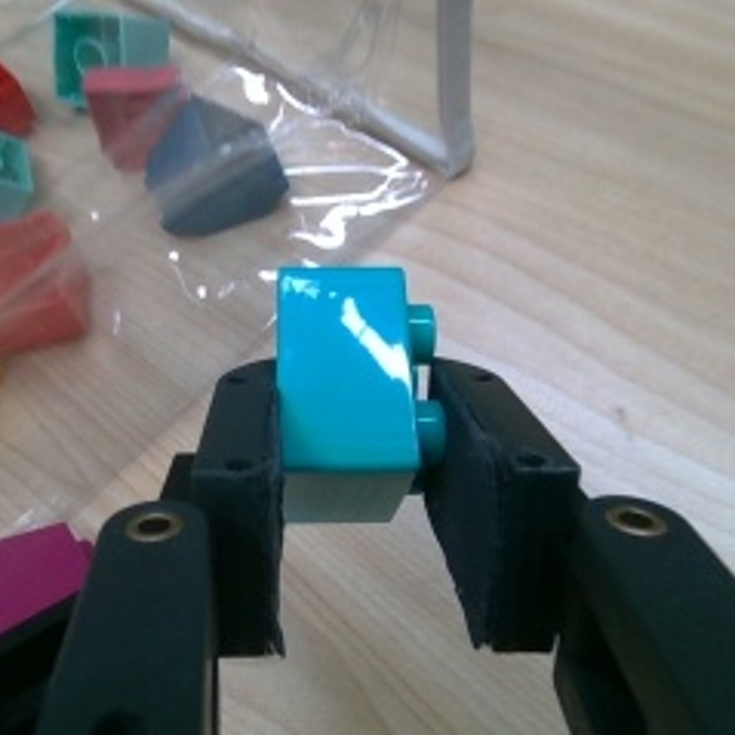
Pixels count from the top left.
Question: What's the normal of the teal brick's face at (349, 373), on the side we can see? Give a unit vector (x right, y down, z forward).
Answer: (0.04, -0.44, -0.90)

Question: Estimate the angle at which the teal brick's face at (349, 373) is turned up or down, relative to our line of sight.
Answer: Up by 25°

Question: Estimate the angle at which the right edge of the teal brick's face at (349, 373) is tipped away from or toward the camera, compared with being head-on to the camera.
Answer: Away by 1°

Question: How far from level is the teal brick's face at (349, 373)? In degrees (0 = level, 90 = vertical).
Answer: 4°

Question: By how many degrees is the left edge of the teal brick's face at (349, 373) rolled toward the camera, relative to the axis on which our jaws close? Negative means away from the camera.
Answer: -3

